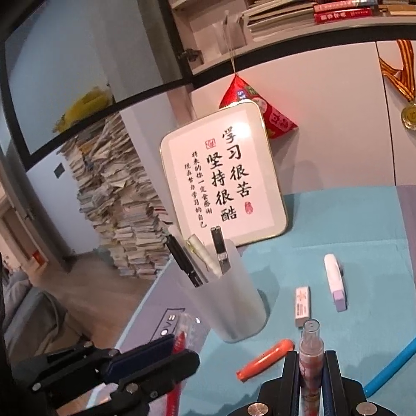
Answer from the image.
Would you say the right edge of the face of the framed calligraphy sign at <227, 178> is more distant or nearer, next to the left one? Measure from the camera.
Nearer.
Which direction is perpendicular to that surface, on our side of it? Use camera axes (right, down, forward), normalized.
(-0.39, 0.06, -0.92)
